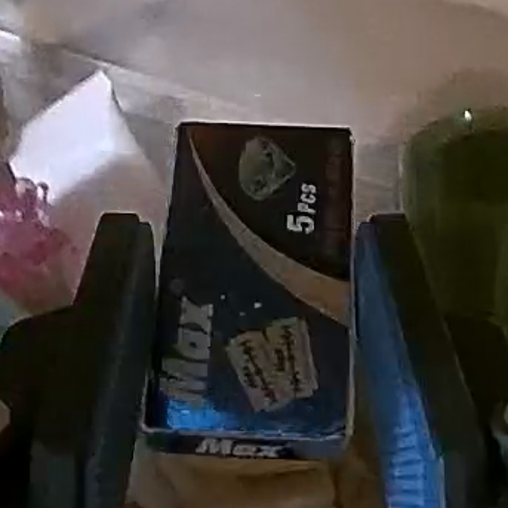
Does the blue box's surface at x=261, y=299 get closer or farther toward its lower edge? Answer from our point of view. closer
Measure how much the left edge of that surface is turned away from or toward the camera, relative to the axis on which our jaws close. away by 1°
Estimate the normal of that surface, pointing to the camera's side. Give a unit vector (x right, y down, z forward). [0.01, -0.46, -0.89]
